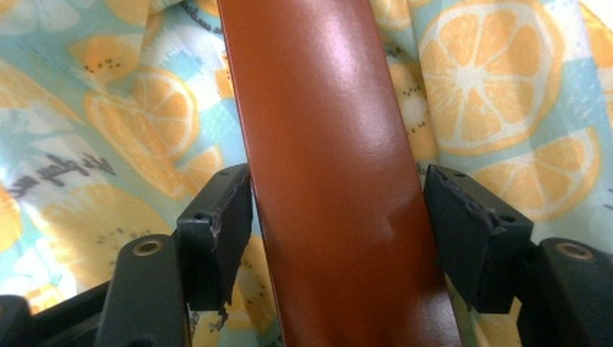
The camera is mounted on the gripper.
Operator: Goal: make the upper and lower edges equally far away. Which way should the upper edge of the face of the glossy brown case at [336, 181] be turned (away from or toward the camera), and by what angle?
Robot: turn it toward the camera by 5 deg
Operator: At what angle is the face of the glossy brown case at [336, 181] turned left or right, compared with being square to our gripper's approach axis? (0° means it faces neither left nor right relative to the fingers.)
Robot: left by 3 deg
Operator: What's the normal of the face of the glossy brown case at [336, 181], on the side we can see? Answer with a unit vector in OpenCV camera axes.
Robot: [-0.04, -0.12, -0.99]
